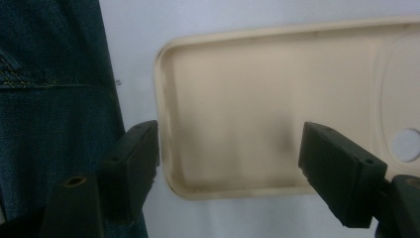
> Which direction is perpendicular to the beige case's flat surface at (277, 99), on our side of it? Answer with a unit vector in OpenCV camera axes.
[-0.05, 0.10, -0.99]
